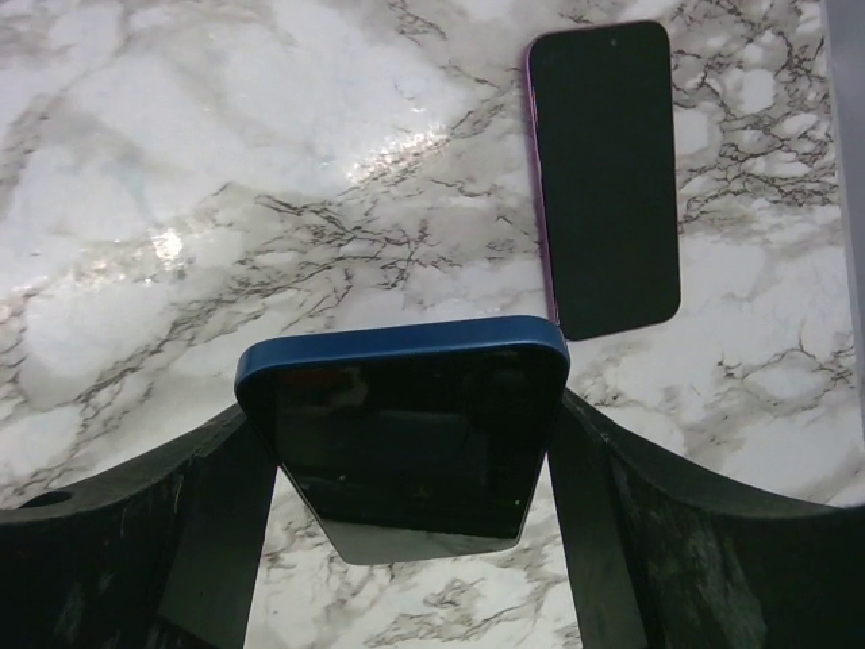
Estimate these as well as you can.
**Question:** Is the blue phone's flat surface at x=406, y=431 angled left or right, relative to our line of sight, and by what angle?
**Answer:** 4 degrees right

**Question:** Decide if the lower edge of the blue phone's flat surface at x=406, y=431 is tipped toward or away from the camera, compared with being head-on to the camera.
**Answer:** away

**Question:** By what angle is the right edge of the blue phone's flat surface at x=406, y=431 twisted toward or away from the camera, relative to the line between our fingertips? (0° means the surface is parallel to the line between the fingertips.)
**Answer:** 4 degrees away

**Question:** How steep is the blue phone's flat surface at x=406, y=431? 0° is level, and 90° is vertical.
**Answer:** 37 degrees

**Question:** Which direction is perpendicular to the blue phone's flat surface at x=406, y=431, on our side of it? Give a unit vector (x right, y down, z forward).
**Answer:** x=0.06, y=0.75, z=-0.65

